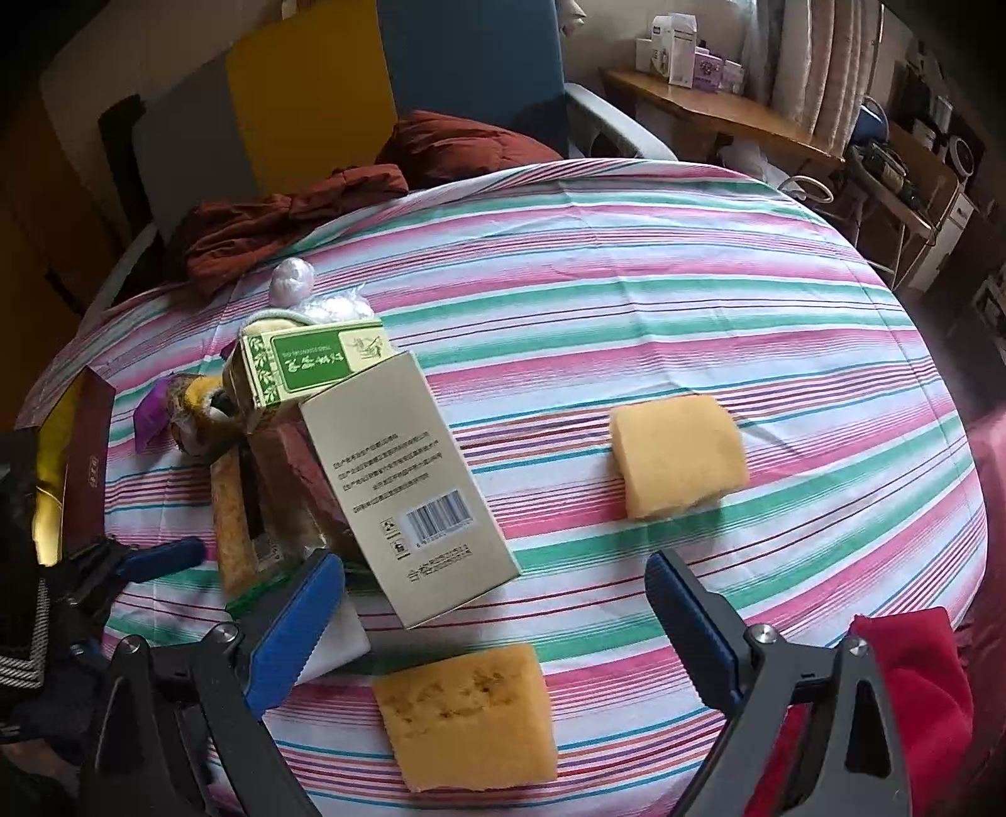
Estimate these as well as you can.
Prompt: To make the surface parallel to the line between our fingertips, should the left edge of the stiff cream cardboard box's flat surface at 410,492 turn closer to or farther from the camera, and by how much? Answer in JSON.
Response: {"turn": "farther", "degrees": 4}

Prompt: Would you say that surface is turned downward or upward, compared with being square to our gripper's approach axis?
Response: Up

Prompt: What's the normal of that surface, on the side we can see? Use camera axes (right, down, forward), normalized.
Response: [0.10, -0.22, -0.97]

